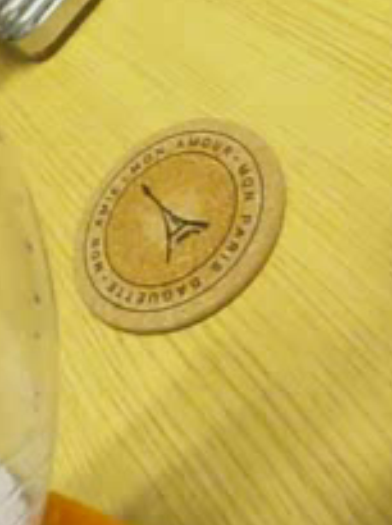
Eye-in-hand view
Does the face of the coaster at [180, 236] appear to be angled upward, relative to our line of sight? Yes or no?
Yes
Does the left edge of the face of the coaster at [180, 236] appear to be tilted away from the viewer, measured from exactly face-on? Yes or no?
Yes
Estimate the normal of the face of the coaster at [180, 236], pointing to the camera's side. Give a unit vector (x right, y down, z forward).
x=-0.53, y=-0.42, z=-0.74
